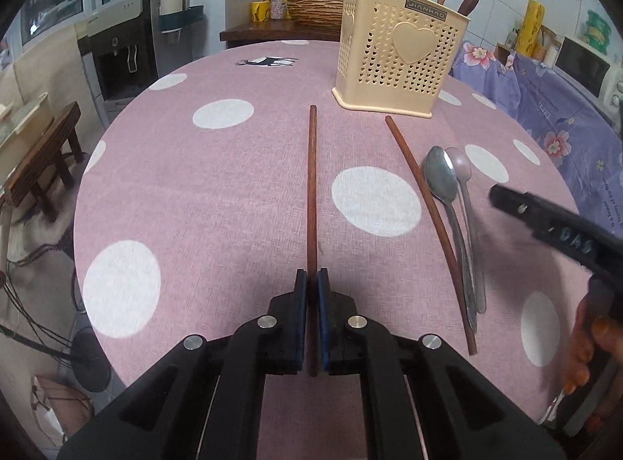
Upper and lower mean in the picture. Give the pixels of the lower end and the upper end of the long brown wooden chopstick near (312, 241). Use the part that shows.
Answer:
(312, 376) and (312, 105)
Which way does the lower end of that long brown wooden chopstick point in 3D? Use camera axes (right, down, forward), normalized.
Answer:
(0.00, 0.83, -0.56)
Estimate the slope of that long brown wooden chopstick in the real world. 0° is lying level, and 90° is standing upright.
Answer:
0 degrees
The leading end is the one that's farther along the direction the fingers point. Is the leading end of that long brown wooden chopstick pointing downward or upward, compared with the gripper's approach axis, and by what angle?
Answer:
37 degrees up
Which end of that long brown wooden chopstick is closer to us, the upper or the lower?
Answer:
lower
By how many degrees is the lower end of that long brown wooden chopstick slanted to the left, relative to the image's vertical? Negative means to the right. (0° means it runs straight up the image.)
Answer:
0
